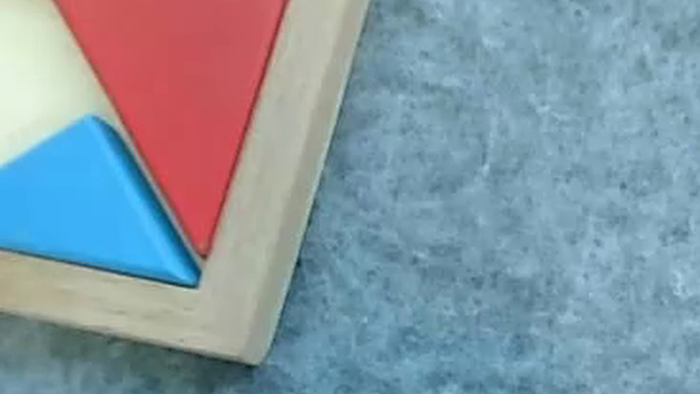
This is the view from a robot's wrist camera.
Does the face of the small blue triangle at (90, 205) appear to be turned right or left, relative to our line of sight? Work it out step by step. Normal (right, down, forward): (-0.30, -0.30, -0.90)
Result: left
